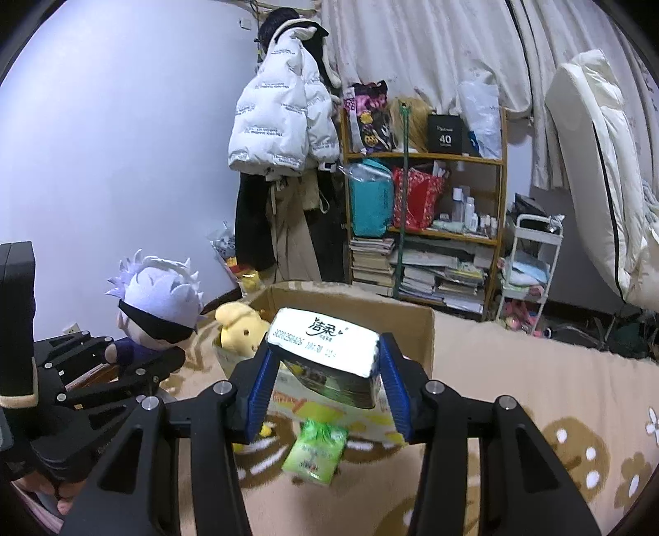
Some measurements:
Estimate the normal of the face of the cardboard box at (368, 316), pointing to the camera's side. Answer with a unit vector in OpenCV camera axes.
x=-0.33, y=0.37, z=-0.87
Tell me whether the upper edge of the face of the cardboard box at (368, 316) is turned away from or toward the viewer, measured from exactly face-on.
Toward.
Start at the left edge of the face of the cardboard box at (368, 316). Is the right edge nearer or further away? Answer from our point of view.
Nearer.
